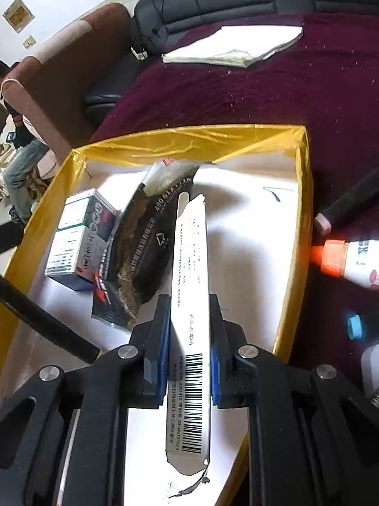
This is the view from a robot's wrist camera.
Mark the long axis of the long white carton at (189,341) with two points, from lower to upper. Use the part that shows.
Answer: (184,484) and (192,194)
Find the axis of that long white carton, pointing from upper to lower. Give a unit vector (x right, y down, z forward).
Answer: x=-0.02, y=0.85, z=-0.53
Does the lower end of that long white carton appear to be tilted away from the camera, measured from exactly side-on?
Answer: nope
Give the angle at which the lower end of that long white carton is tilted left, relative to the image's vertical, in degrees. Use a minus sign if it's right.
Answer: 1
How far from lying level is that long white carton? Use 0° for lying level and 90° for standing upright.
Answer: 6°
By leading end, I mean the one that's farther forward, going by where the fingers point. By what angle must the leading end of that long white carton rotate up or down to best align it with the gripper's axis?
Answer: turn it 40° down
